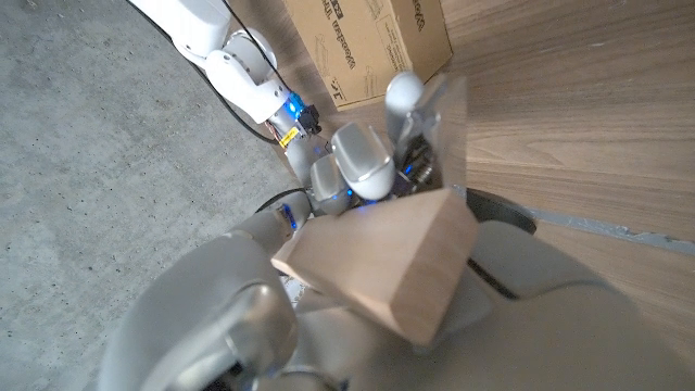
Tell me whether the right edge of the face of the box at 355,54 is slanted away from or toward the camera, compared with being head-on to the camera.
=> toward the camera
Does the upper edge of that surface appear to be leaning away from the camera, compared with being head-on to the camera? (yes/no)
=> no
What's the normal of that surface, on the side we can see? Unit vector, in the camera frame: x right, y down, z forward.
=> (-0.64, 0.67, -0.39)
